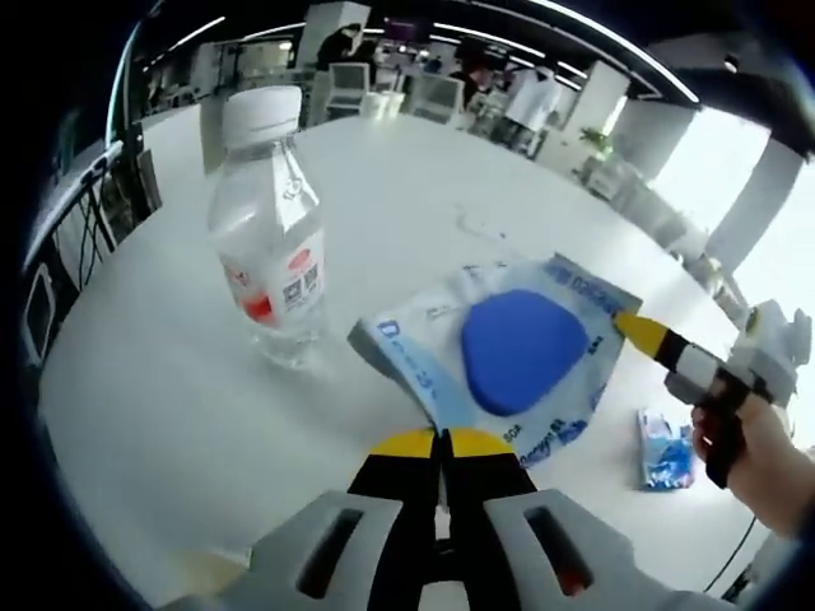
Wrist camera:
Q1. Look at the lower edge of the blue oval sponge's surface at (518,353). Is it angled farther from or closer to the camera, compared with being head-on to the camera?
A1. Closer.

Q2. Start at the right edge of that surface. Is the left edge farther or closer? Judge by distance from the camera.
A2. Closer.

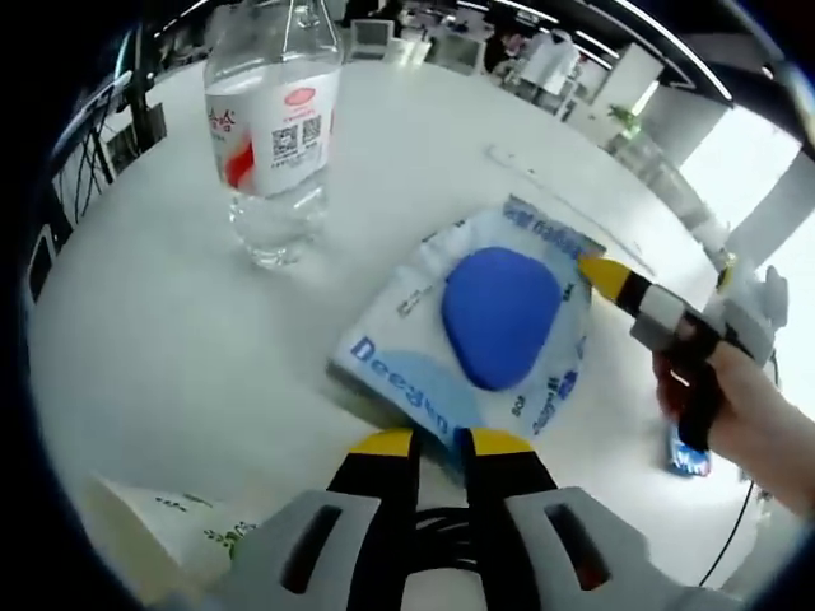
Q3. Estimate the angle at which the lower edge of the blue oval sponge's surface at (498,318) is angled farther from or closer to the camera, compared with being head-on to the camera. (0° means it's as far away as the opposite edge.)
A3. Closer by 29 degrees.

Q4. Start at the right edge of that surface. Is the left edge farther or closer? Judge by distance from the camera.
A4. Closer.

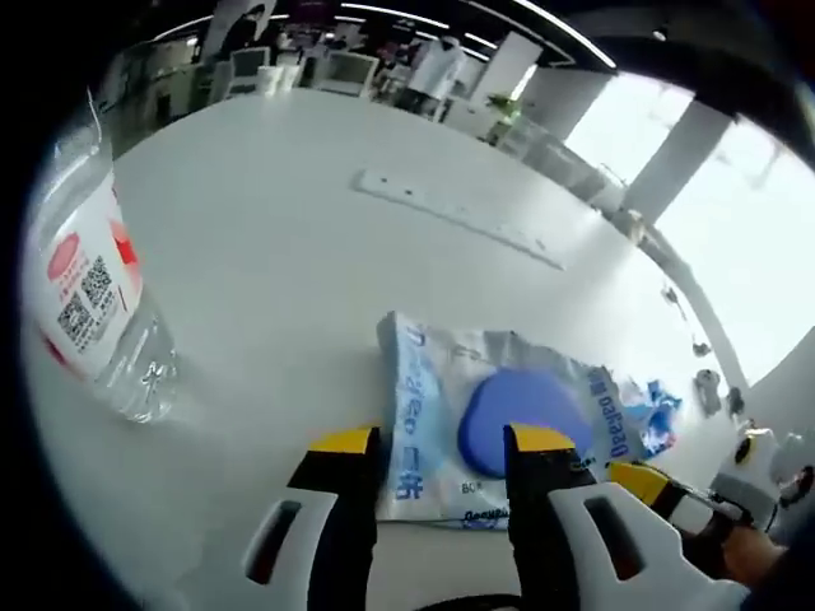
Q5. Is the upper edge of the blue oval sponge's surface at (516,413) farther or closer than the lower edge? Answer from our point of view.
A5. Farther.

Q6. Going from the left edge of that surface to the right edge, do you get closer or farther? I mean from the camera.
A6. Farther.

